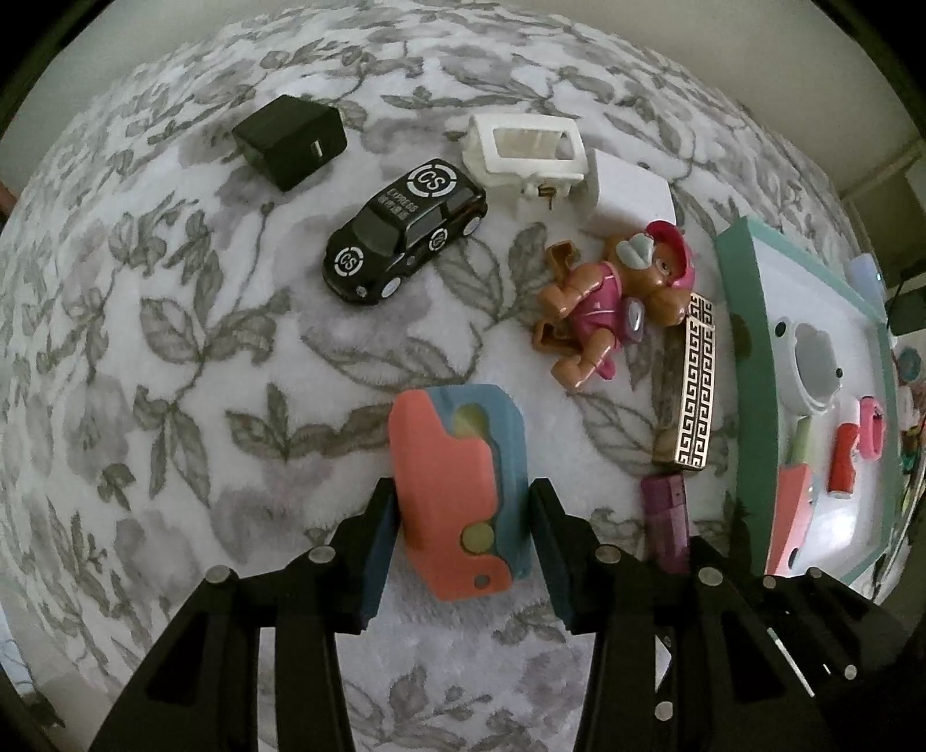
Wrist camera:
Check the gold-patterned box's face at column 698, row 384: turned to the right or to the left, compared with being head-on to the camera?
to the right
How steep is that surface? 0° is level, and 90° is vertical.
1 degree
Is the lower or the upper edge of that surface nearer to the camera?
the lower edge
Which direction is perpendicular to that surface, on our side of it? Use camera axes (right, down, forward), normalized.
(0.10, -0.19, -0.98)
